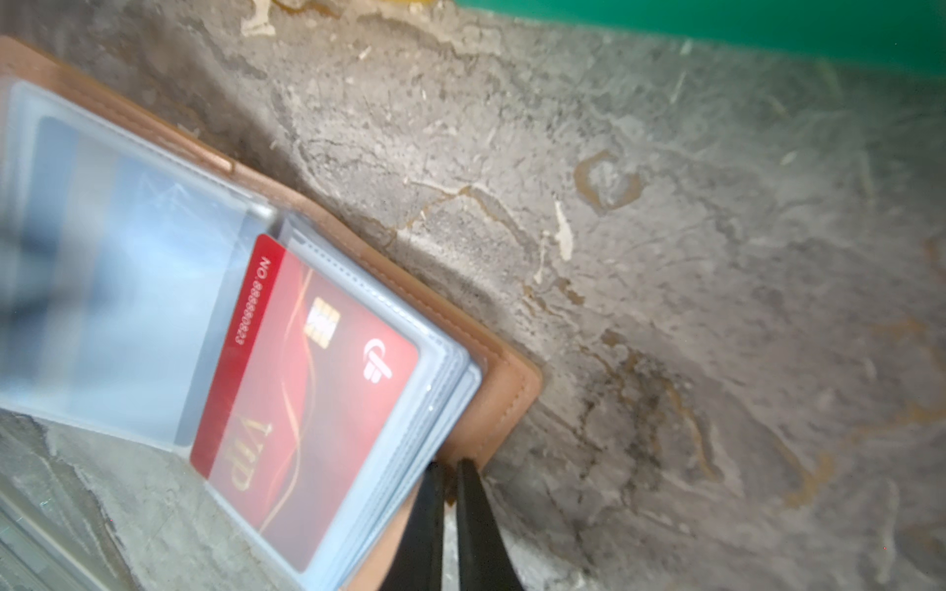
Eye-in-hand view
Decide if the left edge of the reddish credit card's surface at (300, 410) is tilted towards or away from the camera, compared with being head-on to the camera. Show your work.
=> Normal (right, down, forward): (-0.26, 0.14, -0.96)
Result: Away.
